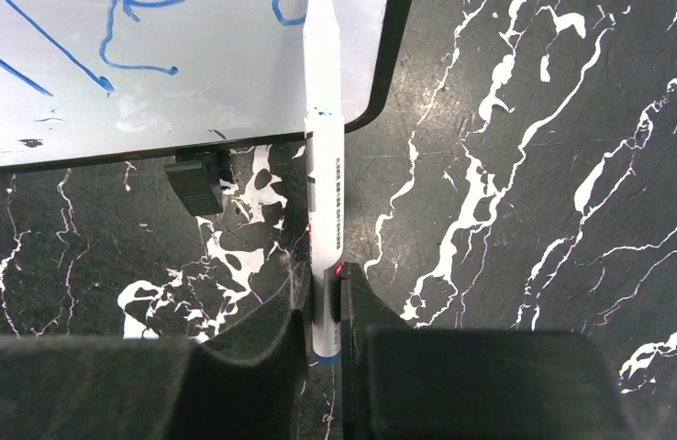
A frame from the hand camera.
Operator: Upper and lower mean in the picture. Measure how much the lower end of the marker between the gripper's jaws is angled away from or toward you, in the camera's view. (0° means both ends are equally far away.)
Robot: Away from me by 31 degrees.
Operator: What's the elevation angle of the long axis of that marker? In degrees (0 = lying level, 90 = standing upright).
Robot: 11 degrees.
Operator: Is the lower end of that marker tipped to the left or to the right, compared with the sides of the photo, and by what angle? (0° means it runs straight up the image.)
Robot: To the right by 1 degree.
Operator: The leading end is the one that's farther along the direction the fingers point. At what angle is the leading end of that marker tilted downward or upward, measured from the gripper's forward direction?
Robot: Upward by 71 degrees.
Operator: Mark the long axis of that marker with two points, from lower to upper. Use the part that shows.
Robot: (327,362) and (323,0)
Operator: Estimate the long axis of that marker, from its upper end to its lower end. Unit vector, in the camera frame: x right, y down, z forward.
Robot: (-0.01, 0.87, 0.50)
